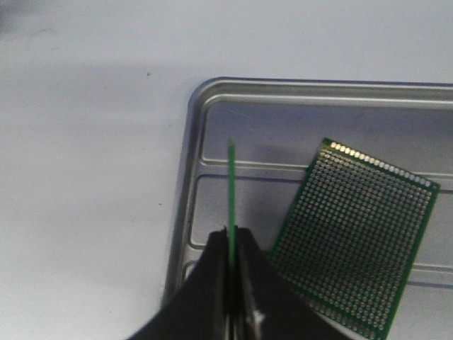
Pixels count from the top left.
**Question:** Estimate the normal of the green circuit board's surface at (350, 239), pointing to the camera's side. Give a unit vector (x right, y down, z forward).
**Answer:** [-0.08, -0.32, -0.95]

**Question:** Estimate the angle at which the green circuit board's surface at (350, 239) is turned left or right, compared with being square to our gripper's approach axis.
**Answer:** 5° left

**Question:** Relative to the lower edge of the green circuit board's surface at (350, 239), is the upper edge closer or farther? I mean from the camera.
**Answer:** Farther

